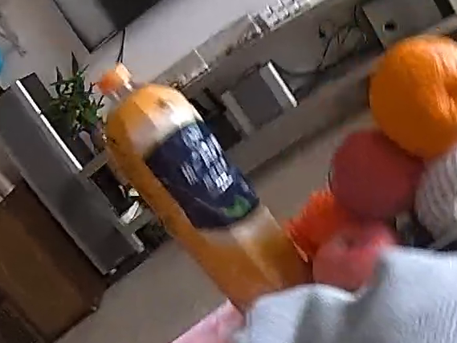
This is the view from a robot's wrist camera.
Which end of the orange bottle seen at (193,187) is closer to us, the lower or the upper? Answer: The upper end.
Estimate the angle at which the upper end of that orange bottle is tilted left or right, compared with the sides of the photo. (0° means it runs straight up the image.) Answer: Left by 38°.
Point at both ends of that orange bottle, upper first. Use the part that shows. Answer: (106,72) and (285,301)
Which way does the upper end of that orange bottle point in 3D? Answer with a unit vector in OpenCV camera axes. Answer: x=-0.60, y=-0.78, z=-0.17
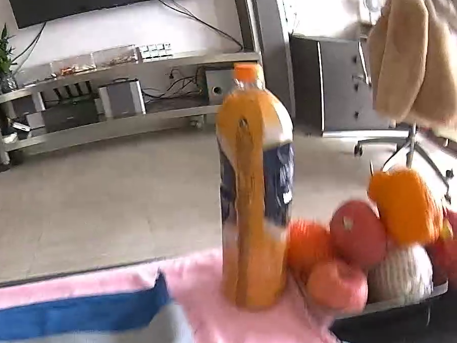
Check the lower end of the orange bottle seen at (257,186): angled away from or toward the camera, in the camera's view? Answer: Away from the camera.
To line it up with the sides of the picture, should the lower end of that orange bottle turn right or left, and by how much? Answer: 0°.
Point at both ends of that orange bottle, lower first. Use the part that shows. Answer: (251,308) and (249,63)
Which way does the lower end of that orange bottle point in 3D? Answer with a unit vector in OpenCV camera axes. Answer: x=0.02, y=0.95, z=0.32
